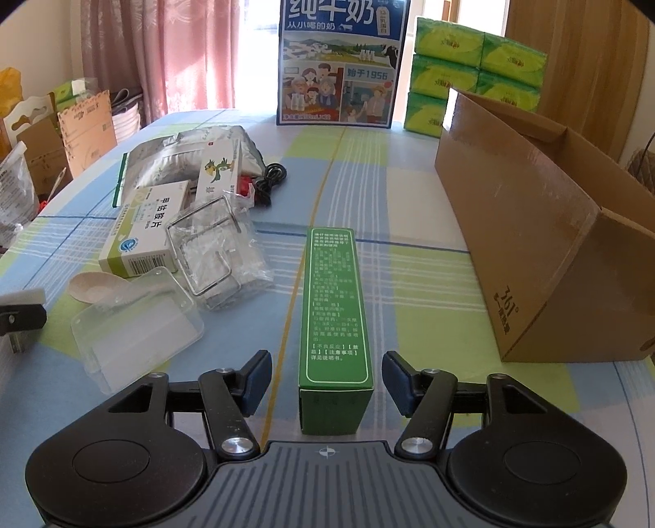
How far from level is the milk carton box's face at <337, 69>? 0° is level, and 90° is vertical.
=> 90°
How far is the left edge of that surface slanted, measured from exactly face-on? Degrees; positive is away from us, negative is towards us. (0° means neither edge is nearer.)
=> -10
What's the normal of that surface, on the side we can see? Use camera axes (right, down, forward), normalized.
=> (0.14, 0.67, -0.73)
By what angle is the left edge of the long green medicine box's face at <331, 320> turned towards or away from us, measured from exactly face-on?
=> towards by 4°
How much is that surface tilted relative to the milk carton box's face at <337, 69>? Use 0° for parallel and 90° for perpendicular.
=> 87°
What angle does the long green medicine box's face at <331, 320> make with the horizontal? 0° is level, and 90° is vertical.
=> 3°
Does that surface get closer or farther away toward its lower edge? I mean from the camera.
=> closer
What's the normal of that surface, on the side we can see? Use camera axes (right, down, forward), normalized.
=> (0.04, -0.77, -0.63)
